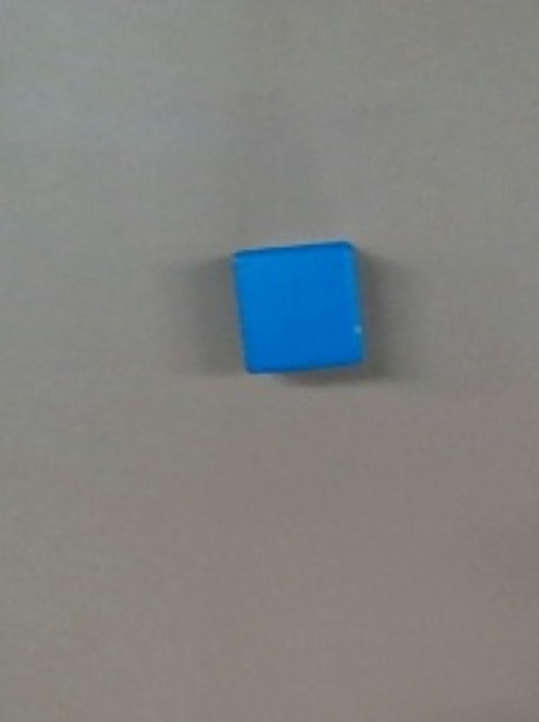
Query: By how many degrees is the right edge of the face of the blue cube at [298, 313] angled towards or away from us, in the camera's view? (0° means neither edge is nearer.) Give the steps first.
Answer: Normal (right, down, forward): (-0.08, 0.07, -0.99)
Result: towards us by 3 degrees
